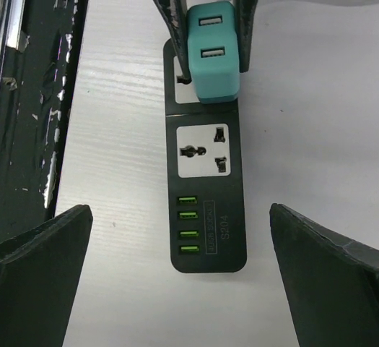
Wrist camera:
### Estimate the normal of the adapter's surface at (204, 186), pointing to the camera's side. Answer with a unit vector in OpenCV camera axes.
(-0.11, -0.04, -0.99)

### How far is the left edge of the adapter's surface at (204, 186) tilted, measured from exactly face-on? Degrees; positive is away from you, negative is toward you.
3

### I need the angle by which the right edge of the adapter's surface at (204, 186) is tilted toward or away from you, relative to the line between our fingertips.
Toward me by 7°.

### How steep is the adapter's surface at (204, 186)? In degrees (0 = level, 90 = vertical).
2°.

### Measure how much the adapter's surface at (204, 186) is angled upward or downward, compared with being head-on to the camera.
0°.

